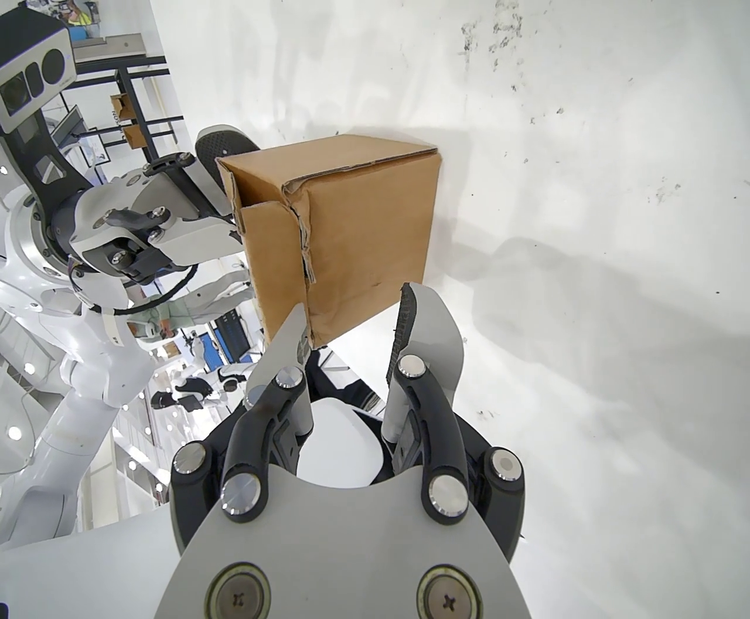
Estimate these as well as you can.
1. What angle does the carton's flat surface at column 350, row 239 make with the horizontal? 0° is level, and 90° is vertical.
84°
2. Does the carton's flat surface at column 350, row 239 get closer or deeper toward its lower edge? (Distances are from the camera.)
Deeper
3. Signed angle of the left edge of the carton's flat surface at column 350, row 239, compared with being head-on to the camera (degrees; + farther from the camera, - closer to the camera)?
-34
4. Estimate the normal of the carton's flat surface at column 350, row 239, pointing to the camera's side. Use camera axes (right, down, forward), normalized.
(0.57, 0.54, -0.62)
